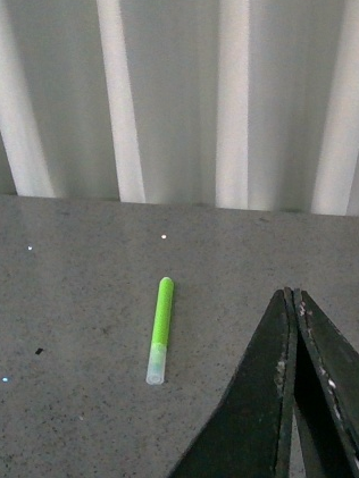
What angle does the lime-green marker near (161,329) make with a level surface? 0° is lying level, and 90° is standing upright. 2 degrees
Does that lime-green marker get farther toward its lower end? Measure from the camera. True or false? false
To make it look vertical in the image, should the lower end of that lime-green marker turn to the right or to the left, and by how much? turn it 7 degrees right
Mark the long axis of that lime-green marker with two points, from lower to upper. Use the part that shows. (154,384) and (167,277)
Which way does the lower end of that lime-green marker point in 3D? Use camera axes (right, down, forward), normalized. [-0.06, 0.59, -0.81]
